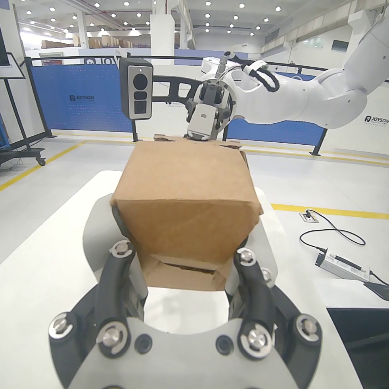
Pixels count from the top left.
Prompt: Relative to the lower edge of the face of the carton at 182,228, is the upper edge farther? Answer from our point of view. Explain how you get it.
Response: Normal (right, down, forward): [-0.02, 0.47, -0.88]
Result: nope

